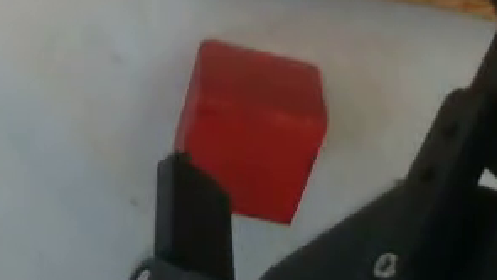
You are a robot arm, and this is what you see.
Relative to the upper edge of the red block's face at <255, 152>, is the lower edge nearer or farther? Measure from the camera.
farther
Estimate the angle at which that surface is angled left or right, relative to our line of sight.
right by 3°
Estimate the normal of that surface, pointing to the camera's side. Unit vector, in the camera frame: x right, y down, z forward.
x=0.03, y=0.53, z=-0.85
